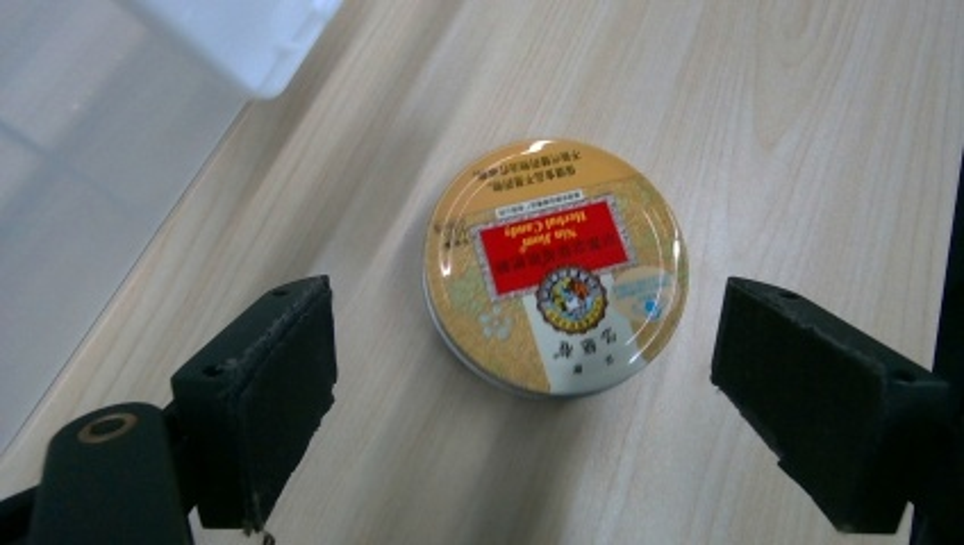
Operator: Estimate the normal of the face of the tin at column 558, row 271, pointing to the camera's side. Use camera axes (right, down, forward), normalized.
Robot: (0.08, -0.28, -0.96)
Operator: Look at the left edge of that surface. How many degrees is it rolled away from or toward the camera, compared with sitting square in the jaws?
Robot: 4° toward
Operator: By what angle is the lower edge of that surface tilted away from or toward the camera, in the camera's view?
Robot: 17° toward
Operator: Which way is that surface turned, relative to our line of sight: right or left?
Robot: Right
